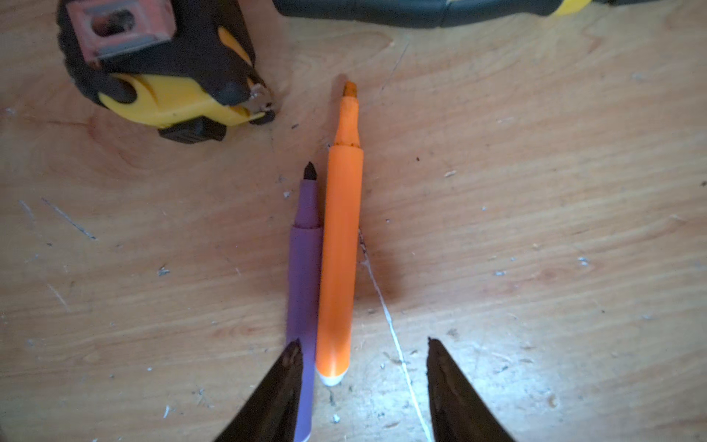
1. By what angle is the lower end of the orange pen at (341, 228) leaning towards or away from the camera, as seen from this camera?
8° away from the camera
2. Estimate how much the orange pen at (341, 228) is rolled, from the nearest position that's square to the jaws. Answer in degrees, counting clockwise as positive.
4
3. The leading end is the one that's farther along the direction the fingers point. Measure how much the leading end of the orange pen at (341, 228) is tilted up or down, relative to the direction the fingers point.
66° up
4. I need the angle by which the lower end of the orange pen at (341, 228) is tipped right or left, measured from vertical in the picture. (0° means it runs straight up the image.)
3° left
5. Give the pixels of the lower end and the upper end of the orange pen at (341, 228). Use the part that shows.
(332, 385) and (350, 82)
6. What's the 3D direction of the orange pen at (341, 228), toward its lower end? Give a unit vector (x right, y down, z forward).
[-0.07, 0.99, 0.08]
